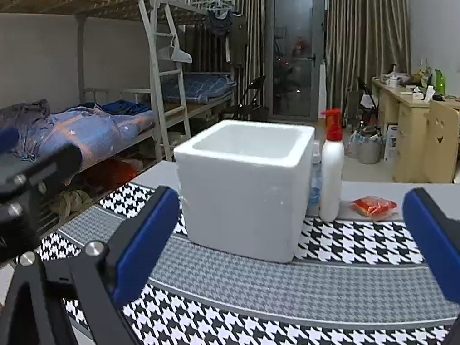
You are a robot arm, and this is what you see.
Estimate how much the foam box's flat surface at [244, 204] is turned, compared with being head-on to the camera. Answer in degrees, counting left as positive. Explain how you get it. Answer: Normal (right, down, forward): x=-0.40, y=0.40, z=-0.82
Result: 24
